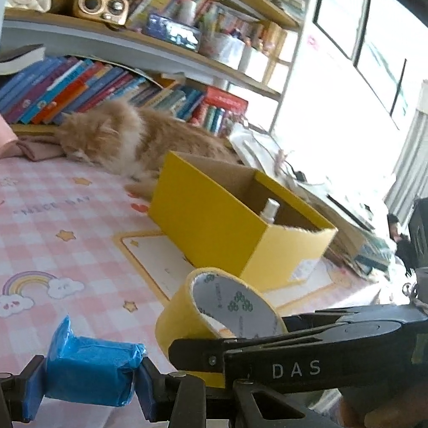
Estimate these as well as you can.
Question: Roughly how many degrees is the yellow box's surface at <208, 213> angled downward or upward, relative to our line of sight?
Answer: 2 degrees up

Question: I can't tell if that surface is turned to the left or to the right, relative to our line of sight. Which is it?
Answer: Left

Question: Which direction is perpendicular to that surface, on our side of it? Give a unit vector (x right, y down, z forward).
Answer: x=-0.69, y=-0.02, z=-0.72

